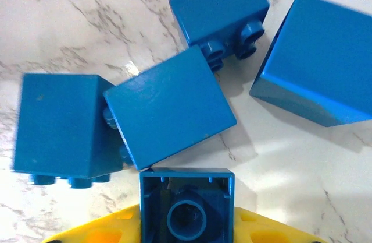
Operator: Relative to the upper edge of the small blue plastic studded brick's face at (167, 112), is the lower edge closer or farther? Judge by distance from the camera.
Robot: Closer.
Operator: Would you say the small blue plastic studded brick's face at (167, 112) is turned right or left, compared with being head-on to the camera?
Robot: Left.
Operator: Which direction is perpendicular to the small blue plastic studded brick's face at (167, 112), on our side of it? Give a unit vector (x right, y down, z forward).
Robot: [-0.12, -0.13, -0.98]
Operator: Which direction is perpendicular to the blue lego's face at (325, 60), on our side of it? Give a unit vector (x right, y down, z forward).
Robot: [-0.12, -0.10, -0.99]
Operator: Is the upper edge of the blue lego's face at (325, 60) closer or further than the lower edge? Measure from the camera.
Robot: Further.
